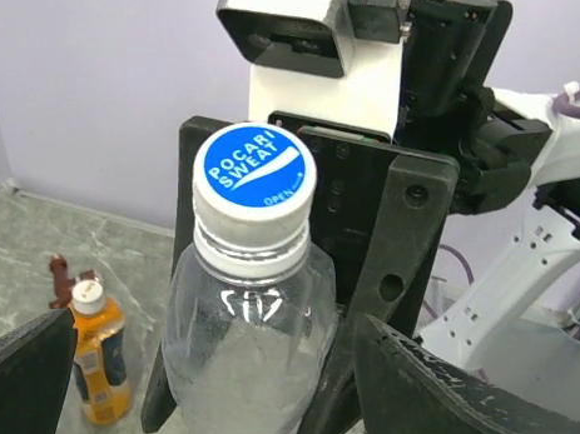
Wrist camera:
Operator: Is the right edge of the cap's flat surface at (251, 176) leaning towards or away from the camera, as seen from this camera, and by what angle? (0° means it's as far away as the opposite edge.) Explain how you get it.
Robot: Normal (right, down, forward): [0.13, -0.54, -0.83]
Result: Away by 5°
